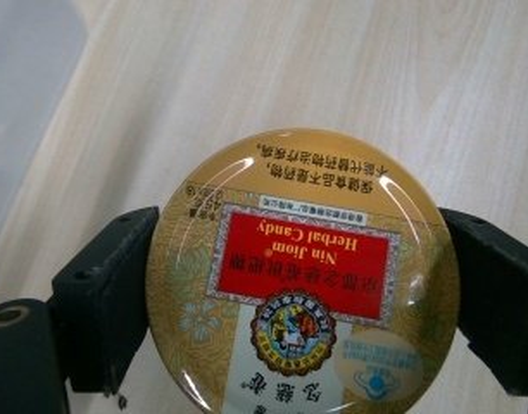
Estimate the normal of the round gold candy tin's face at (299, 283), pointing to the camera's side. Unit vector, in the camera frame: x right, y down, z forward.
(0.01, -0.12, -0.99)

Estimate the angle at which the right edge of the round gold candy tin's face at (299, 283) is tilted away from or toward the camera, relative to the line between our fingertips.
0 degrees

